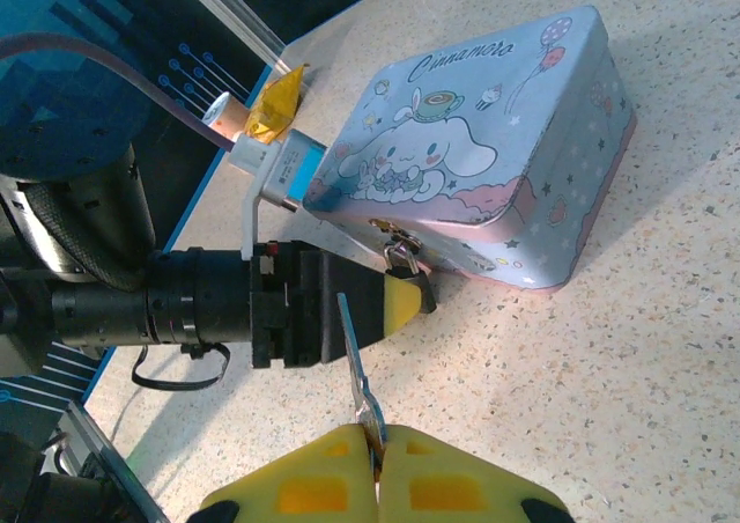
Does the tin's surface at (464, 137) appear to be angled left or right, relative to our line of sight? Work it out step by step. Normal (right, down, forward): [-0.65, -0.47, -0.60]
Result: left
